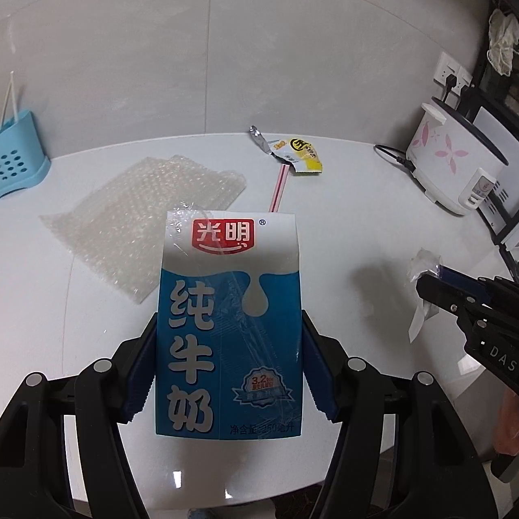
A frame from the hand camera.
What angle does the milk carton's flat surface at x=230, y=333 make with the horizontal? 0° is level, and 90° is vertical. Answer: 14°
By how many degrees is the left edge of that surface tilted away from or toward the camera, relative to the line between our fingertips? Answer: 1° toward
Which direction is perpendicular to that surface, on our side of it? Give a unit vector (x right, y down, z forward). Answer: (0.15, -0.33, -0.93)
